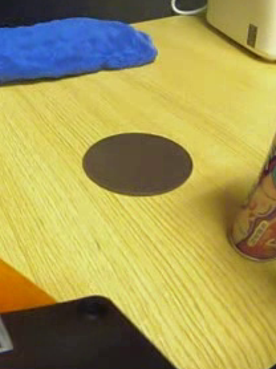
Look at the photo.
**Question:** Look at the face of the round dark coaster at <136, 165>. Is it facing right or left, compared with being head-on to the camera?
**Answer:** Right

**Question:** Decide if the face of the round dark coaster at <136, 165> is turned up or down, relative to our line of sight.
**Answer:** Up

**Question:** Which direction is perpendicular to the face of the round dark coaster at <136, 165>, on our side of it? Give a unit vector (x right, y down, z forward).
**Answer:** (0.19, -0.76, -0.62)

